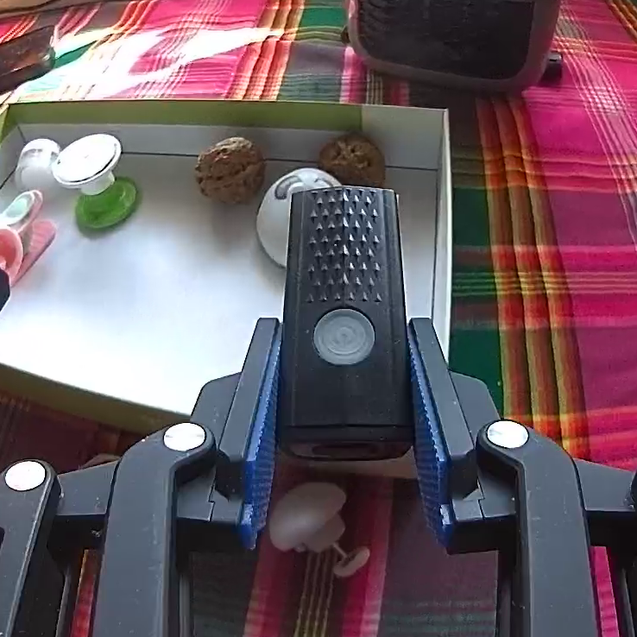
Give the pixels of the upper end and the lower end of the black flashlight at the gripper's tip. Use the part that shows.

340,187 and 346,460

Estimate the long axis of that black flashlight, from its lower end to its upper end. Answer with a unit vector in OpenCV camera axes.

[0.00, -0.89, 0.46]

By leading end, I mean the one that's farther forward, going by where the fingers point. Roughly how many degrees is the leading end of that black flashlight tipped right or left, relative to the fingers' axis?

left by 1°

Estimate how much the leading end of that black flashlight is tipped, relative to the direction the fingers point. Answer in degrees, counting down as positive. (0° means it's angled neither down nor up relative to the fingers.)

-35

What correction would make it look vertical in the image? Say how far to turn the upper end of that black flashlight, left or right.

turn it right by 1°

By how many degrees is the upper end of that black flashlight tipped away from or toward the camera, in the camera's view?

away by 29°

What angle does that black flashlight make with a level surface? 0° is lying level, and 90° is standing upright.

4°

